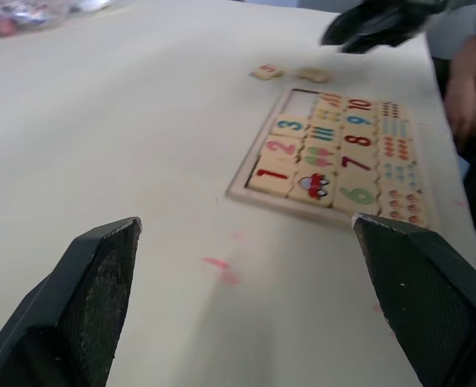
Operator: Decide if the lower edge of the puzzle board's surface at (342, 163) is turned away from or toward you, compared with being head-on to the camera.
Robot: Toward
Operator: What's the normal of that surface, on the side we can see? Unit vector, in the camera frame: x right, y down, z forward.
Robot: (0.06, -0.75, -0.66)
